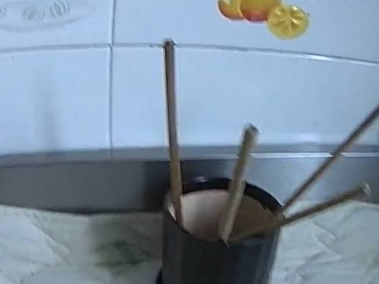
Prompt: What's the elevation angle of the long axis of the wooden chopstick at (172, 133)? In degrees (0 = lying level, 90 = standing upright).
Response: 83°.

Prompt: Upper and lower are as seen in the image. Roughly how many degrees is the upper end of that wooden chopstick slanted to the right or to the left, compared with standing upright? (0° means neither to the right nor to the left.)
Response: To the left by 6°.

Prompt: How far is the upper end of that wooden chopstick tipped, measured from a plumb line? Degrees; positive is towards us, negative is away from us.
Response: 3

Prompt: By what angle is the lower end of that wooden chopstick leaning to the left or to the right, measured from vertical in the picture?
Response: To the right by 3°.

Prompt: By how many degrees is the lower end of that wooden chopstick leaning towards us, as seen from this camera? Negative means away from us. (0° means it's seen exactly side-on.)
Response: -29

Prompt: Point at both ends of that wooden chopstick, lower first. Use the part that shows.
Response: (179, 227) and (168, 39)

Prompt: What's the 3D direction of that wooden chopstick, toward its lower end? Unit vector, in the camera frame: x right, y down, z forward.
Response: x=0.04, y=0.88, z=0.48

